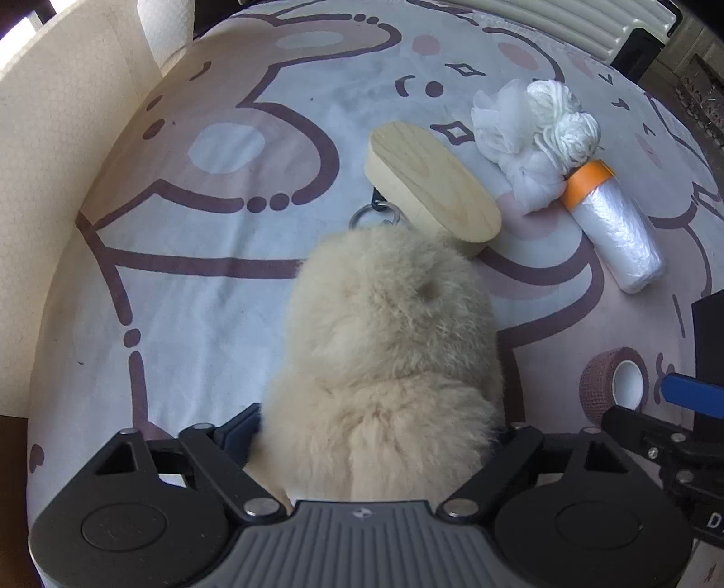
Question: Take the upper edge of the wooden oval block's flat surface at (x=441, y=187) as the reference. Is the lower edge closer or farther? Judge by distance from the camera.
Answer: closer

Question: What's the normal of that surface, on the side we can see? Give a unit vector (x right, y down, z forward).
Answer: (0.07, -0.33, -0.94)

